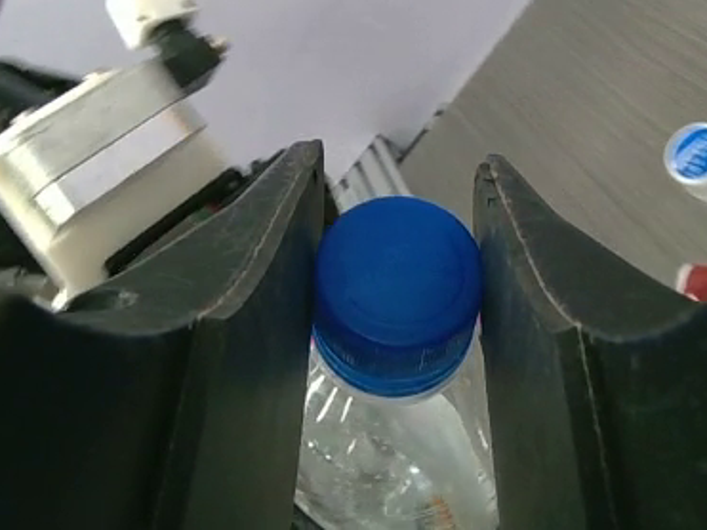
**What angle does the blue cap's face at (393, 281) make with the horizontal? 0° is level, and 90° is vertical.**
51°

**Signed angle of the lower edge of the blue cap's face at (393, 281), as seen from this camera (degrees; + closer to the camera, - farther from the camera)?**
21

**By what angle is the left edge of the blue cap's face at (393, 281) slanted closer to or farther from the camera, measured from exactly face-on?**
closer by 2°

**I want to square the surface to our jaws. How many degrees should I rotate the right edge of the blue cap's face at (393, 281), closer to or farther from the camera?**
turn it closer to the camera by 3°

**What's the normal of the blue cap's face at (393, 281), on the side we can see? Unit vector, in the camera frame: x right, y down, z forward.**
(-0.01, -0.38, -0.92)

